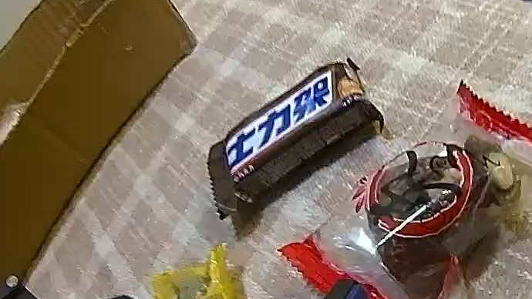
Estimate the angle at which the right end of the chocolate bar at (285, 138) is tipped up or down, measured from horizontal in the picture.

38° up.

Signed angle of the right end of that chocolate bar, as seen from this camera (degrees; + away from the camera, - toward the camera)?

-12

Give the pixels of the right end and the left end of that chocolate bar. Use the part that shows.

(364, 80) and (209, 200)

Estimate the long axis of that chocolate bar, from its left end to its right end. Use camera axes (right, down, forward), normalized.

[0.78, -0.58, -0.25]

